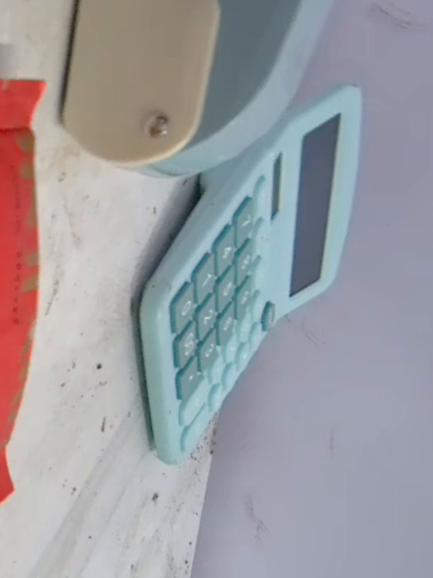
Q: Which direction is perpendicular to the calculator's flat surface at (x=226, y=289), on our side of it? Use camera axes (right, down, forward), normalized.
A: (0.92, 0.24, -0.31)
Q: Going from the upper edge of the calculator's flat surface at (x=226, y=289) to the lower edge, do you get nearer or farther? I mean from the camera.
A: Farther
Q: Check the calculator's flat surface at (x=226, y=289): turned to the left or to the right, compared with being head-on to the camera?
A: Right
